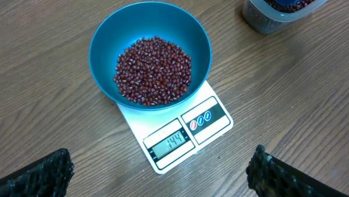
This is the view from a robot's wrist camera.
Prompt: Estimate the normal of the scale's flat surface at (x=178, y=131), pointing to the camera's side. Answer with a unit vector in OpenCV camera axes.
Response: [0.11, -0.21, -0.97]

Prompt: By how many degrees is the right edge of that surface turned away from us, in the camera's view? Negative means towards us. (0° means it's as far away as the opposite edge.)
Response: 8

